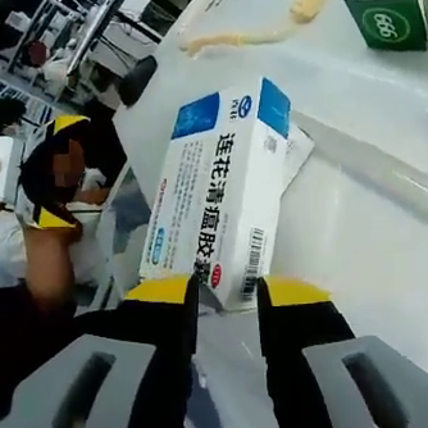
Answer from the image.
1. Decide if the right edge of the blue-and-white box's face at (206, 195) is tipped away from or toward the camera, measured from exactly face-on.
Toward the camera
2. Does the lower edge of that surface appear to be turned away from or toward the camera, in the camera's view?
Toward the camera
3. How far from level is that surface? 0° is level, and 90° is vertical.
4 deg
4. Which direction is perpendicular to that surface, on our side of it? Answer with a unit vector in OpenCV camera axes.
[-0.68, -0.18, -0.71]
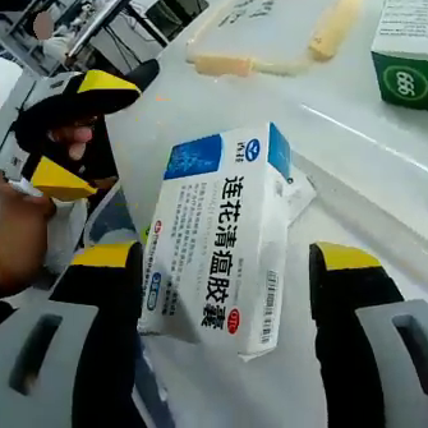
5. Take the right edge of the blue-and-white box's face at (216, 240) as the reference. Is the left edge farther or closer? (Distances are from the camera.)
Farther
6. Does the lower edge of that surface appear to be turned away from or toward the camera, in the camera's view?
Toward the camera
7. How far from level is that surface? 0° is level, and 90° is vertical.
1 deg
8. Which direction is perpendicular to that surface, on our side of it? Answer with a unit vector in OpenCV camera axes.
[-0.57, -0.35, -0.75]
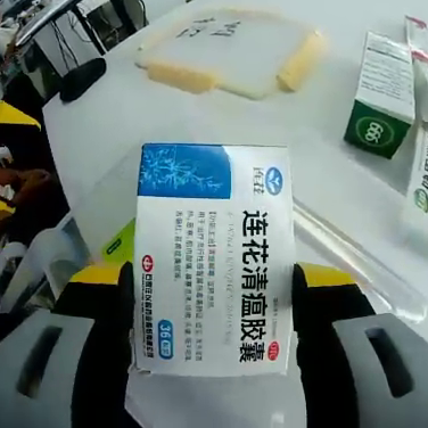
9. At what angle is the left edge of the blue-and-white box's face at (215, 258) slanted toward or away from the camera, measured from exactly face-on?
Toward the camera by 2 deg
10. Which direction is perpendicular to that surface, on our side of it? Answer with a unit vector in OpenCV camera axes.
[0.03, -0.15, -0.99]
